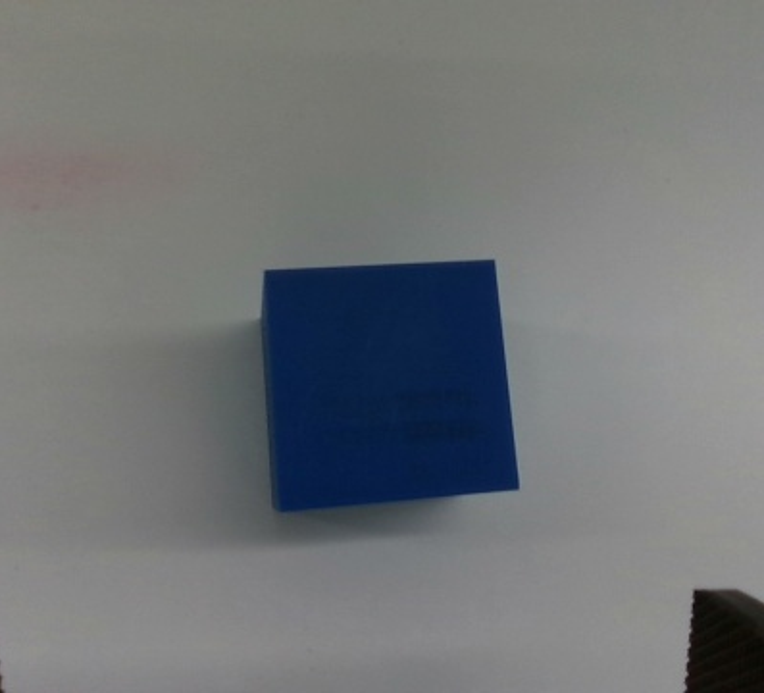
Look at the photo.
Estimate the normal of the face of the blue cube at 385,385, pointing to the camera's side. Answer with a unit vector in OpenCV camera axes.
x=0.12, y=-0.12, z=-0.99
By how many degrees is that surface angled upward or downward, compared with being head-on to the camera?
4° upward
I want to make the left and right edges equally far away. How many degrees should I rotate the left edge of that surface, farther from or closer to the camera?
turn it 7° farther from the camera
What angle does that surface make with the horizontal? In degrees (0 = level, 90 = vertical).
2°
